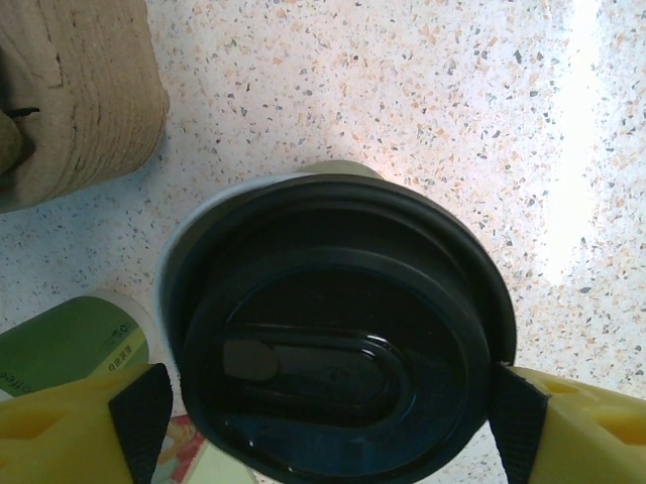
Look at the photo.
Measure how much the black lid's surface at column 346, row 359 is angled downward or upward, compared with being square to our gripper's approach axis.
Upward by 6 deg.

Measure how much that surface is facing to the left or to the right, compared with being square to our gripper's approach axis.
To the left by 3 deg.

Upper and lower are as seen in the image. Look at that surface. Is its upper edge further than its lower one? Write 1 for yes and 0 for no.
0

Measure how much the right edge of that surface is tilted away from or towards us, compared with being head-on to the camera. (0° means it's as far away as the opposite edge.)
Towards us by 2 deg.

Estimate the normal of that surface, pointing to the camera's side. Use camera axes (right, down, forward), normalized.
[-0.08, 0.35, -0.93]

